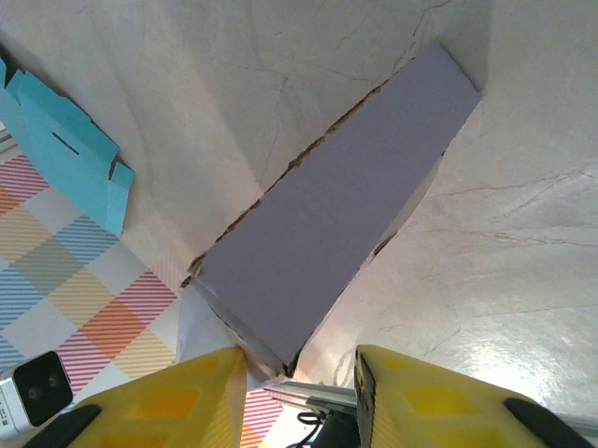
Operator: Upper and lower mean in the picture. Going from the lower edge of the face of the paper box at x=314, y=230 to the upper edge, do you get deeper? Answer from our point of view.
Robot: yes
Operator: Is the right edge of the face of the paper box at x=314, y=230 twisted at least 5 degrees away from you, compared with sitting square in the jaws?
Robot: yes
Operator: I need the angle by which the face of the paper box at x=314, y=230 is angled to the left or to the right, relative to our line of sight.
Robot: right by 22 degrees
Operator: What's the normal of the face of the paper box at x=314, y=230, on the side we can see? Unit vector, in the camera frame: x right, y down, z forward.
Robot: x=0.32, y=-0.34, z=-0.88
